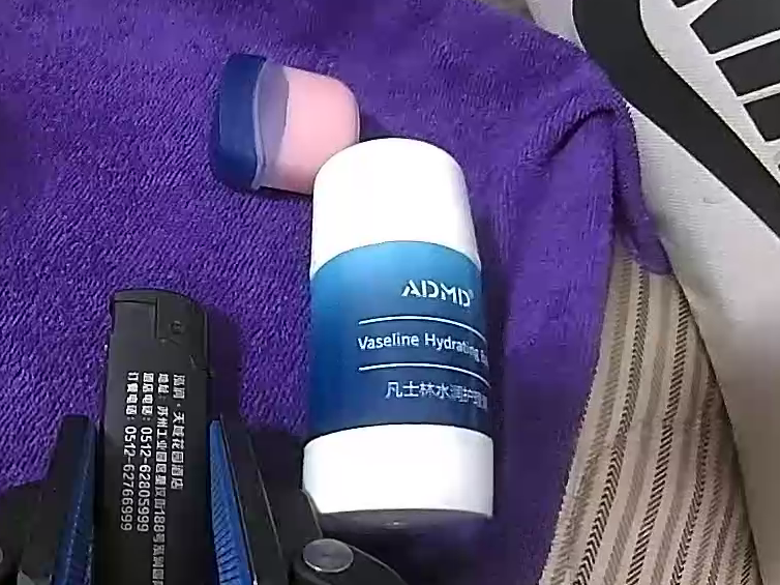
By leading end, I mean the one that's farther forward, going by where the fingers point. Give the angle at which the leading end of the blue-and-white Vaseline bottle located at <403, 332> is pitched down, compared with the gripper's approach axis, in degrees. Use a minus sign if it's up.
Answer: -46
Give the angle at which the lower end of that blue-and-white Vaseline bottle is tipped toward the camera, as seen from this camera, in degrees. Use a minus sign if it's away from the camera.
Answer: 27
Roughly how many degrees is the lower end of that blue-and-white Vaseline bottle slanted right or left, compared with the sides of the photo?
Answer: right by 1°
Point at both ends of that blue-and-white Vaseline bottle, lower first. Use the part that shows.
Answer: <397, 526> and <393, 138>
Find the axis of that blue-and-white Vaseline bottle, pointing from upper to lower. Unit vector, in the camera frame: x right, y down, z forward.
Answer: (0.02, 0.88, -0.47)
